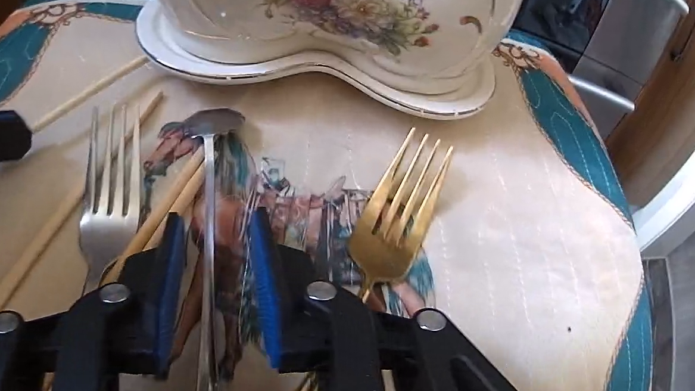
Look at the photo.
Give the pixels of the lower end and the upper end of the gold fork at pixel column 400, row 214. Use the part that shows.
column 361, row 288 and column 434, row 136
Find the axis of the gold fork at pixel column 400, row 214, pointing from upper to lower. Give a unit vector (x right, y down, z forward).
x=-0.45, y=0.74, z=-0.50
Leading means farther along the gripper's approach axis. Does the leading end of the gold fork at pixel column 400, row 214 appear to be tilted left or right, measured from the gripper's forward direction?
Right.
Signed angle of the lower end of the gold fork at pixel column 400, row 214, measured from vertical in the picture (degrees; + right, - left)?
-26
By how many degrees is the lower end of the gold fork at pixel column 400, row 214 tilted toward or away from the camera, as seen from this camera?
33 deg toward.
